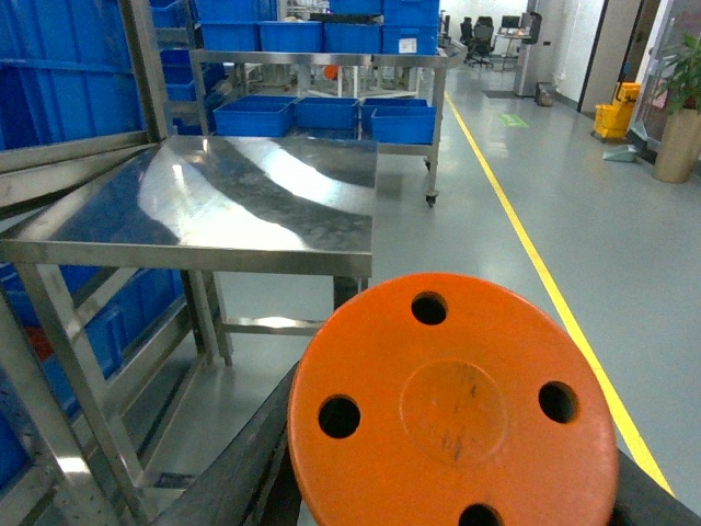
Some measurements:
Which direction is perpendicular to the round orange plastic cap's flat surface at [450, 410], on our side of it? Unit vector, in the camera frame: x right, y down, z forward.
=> x=-0.04, y=-0.31, z=-0.95
